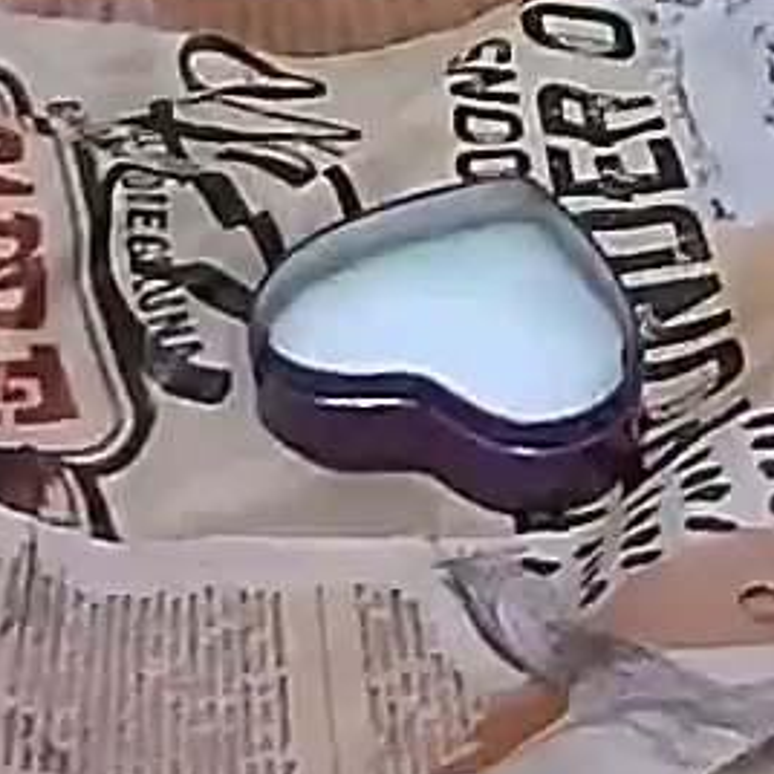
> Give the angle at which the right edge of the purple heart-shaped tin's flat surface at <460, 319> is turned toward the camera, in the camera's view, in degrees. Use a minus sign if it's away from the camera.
6
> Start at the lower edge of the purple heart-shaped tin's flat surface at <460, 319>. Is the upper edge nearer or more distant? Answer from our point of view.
more distant
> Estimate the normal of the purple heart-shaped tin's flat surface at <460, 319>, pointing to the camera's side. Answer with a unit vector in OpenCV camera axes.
[-0.09, -0.70, -0.71]
